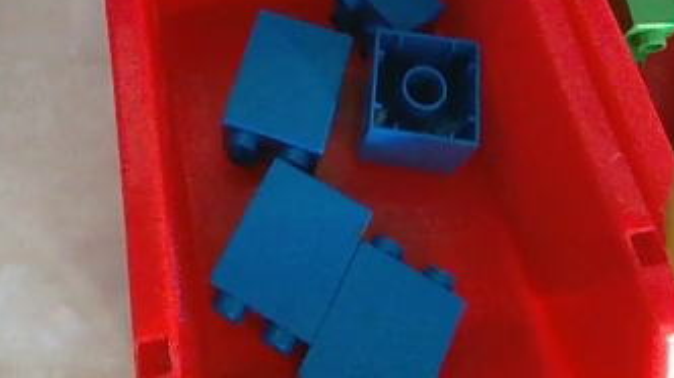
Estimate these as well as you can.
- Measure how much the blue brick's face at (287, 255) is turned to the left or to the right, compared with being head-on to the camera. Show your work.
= Normal (right, down, forward): (0.10, -0.20, -0.98)
Result: 2° to the right.
